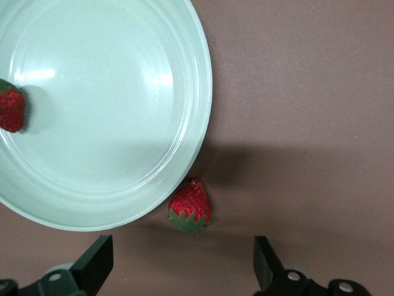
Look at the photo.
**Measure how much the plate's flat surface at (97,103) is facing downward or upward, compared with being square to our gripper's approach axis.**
2° down

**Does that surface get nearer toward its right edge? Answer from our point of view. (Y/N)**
Y

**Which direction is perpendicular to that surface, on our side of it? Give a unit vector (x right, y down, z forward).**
x=-0.15, y=0.11, z=-0.98

